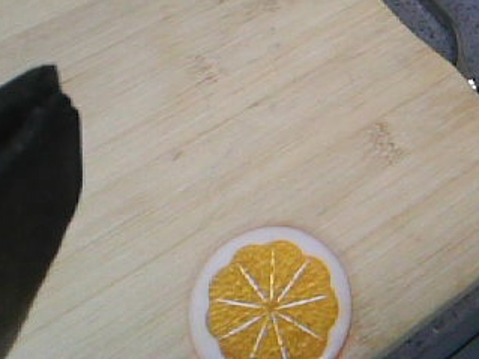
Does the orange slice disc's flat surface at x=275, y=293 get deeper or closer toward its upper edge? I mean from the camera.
Deeper.

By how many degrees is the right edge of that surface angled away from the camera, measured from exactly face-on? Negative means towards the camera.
-4

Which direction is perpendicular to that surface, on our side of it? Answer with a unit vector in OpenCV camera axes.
x=-0.11, y=-0.41, z=-0.90

